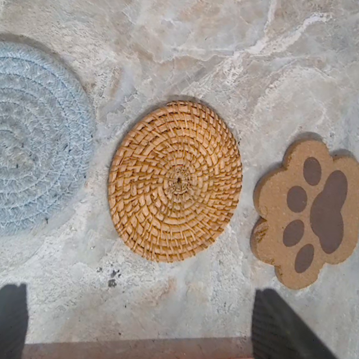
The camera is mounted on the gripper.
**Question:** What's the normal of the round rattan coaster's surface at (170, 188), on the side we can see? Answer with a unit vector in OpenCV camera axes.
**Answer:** (0.47, 0.27, -0.84)

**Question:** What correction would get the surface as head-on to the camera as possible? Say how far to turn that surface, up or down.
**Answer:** turn it up by 19°

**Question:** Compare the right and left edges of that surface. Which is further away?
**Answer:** the right edge

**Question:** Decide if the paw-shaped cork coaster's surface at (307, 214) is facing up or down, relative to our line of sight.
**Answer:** down

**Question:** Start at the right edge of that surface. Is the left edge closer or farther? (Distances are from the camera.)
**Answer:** closer

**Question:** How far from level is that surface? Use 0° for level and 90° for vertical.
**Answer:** 1°

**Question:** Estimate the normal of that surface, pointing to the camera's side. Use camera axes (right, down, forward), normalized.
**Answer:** (0.48, 0.27, -0.84)

